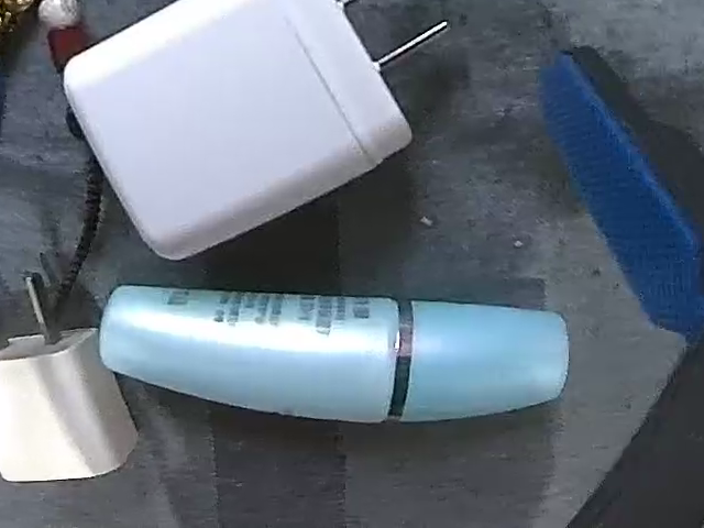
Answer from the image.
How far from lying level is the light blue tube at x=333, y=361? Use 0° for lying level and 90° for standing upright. 4°.
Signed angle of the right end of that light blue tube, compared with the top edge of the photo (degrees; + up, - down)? -4
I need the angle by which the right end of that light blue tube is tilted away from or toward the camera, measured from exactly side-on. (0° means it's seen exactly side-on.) 0°.
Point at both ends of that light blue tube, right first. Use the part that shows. x=570, y=359 and x=100, y=325
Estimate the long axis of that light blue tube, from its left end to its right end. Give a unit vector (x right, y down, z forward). x=1.00, y=0.08, z=0.00
